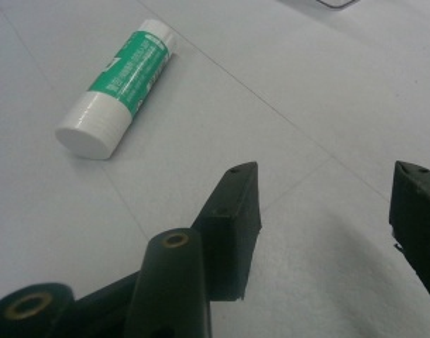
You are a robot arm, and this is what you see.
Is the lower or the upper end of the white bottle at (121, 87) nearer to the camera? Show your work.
Ends: upper (166, 25); lower (75, 153)
Axis, lower to upper (right, down, forward): x=0.29, y=-0.81, z=0.50
Result: Lower
